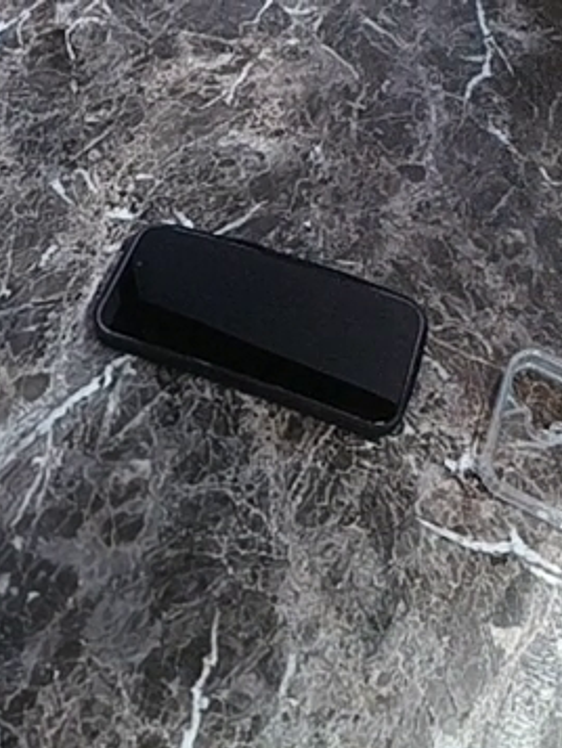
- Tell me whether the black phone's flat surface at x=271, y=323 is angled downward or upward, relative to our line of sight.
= up
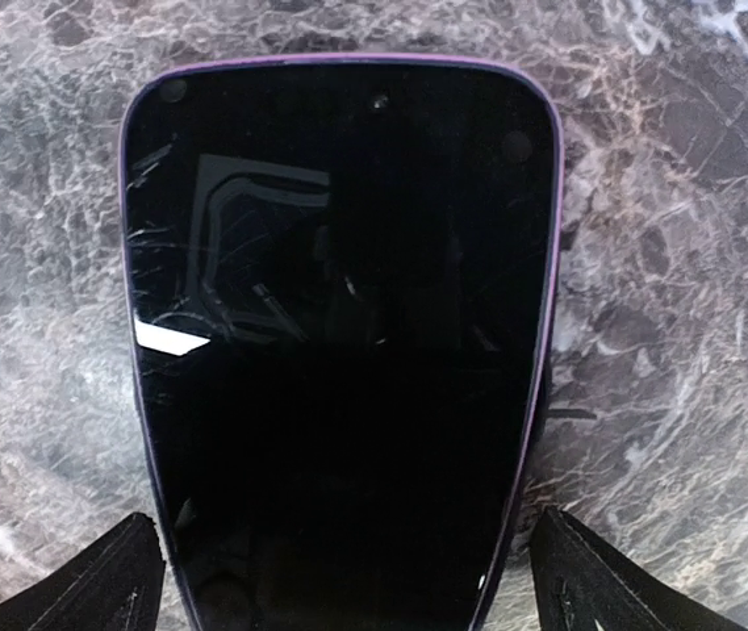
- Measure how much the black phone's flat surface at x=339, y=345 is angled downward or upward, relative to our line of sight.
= down by 19 degrees
